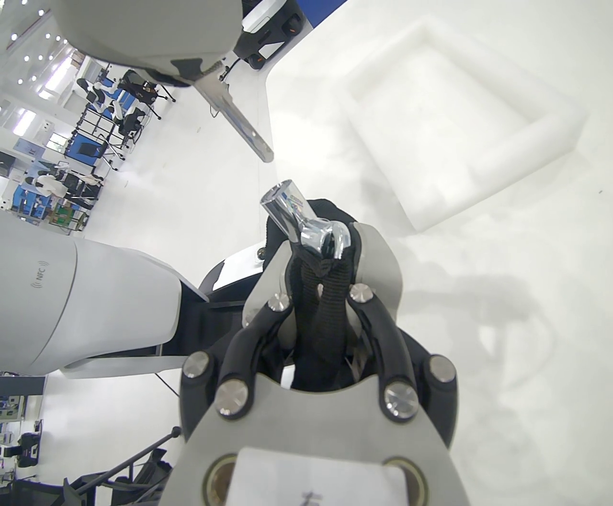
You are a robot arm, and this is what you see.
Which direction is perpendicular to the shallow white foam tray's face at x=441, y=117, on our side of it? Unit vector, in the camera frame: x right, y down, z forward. (-0.54, -0.23, -0.81)
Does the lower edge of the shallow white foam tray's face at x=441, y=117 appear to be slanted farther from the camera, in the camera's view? No.
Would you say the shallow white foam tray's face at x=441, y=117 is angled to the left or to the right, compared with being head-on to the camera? Left.
